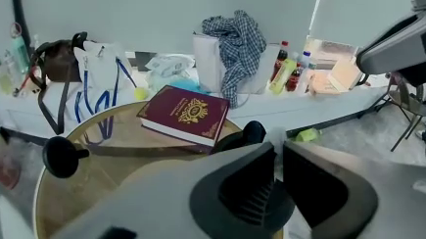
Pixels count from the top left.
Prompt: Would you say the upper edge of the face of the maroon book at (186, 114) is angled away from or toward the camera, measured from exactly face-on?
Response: away

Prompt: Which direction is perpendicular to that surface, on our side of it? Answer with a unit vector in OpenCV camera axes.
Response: x=-0.01, y=-0.66, z=-0.75

